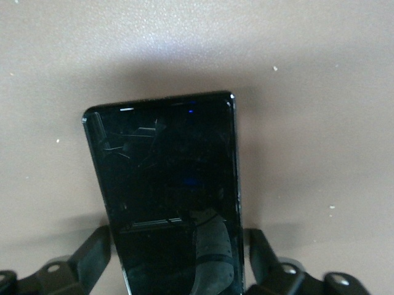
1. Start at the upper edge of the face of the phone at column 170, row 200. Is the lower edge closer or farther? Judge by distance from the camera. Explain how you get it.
Normal (right, down, forward): [0.01, 0.30, -0.95]
Result: Farther
